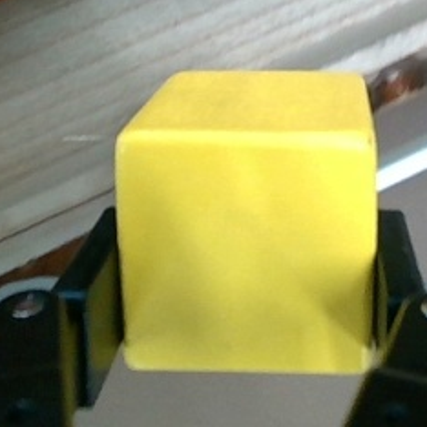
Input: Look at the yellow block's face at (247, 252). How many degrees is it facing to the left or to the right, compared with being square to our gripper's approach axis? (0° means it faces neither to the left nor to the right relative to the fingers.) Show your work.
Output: Normal (right, down, forward): [-0.14, 0.39, -0.91]
Fingers: [0.11, -0.41, 0.91]
Result: 2° to the left.
